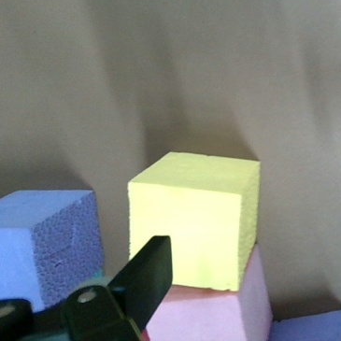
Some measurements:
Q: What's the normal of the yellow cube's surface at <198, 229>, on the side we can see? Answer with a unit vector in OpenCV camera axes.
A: (-0.37, 0.31, -0.88)
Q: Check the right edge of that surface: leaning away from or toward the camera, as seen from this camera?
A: toward
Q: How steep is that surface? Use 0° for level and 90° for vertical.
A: 1 degree
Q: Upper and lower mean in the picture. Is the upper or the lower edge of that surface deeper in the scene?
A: lower
